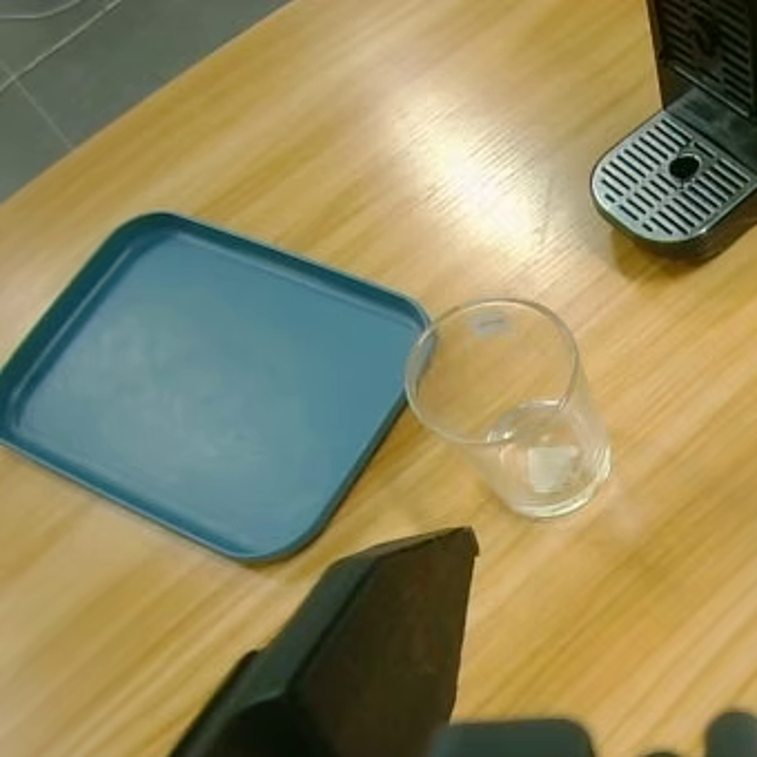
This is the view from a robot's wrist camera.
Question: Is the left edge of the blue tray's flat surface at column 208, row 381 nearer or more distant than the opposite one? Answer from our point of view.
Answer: More distant

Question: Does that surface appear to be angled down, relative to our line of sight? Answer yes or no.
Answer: No

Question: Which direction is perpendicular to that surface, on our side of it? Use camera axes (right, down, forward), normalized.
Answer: (-0.44, -0.53, -0.73)

